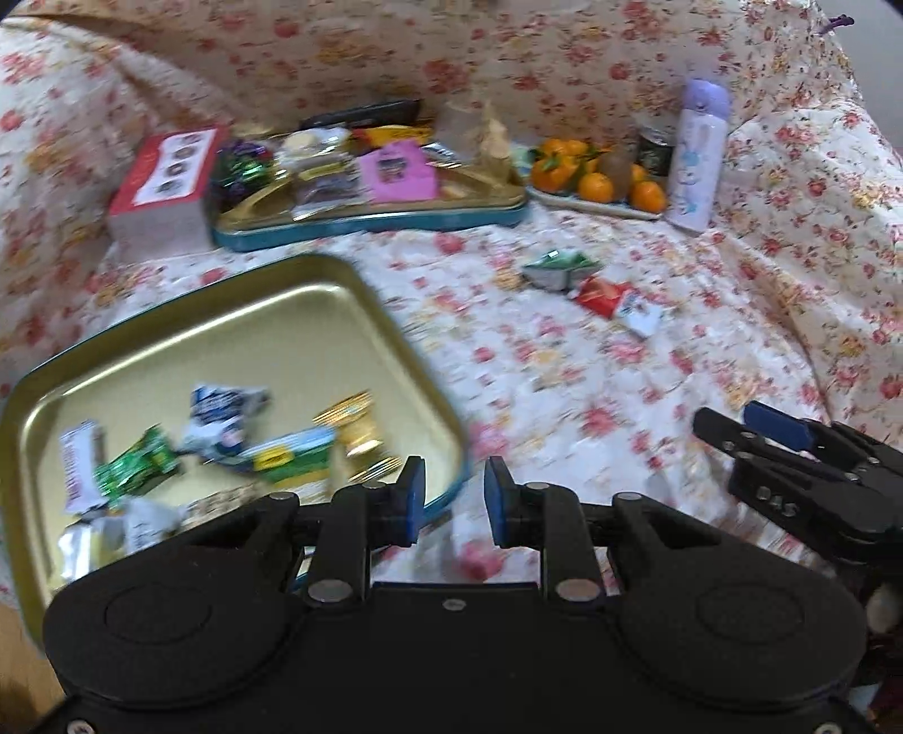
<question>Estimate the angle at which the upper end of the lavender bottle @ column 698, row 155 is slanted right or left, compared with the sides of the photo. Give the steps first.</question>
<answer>Ends: upper column 707, row 80; lower column 684, row 229
Result: right by 9°</answer>
